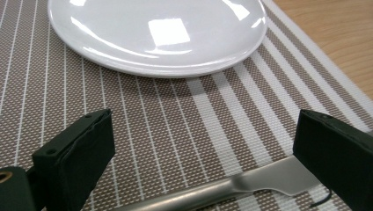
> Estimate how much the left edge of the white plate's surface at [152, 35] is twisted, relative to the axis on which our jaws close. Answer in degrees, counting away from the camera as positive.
-9
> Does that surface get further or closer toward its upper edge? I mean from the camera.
Further.
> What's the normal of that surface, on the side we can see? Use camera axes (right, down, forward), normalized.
x=0.15, y=-0.57, z=-0.81
